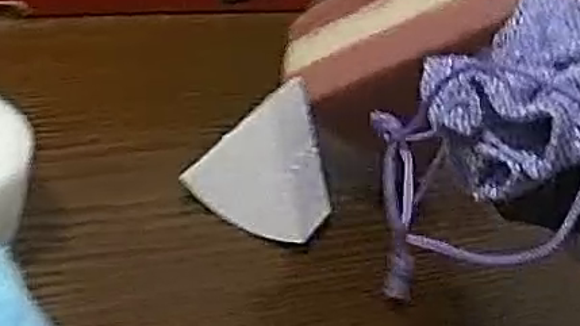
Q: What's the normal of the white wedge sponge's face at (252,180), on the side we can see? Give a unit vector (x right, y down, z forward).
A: x=-0.38, y=0.24, z=-0.89
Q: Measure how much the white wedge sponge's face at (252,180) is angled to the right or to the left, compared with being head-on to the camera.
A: Left by 25 degrees
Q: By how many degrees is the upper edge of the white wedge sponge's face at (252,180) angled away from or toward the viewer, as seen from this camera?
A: Toward by 16 degrees
